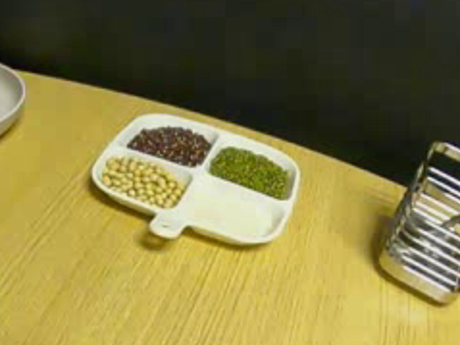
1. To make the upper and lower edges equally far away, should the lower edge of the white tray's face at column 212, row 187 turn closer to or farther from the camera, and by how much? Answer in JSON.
{"turn": "farther", "degrees": 53}
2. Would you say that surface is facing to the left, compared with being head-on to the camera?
No.
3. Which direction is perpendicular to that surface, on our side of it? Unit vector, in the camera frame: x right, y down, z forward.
(0.24, -0.79, -0.56)
